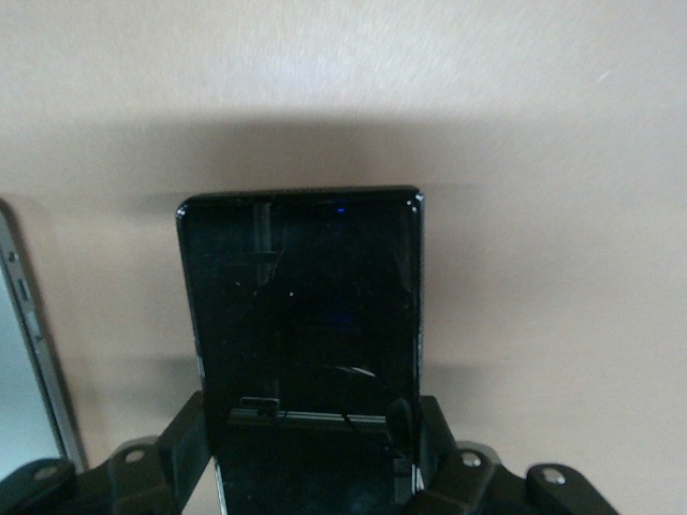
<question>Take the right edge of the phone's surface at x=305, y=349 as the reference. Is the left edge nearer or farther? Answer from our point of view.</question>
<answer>Farther.</answer>
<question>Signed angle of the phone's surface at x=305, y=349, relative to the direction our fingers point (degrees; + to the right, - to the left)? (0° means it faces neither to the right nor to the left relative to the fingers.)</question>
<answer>-5</answer>
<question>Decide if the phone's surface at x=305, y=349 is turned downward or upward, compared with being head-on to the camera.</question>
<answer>Downward.</answer>
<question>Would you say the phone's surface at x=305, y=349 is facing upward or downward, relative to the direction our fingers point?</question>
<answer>Downward.</answer>
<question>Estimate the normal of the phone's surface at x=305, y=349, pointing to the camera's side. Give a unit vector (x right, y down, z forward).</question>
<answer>[-0.08, 0.27, -0.96]</answer>
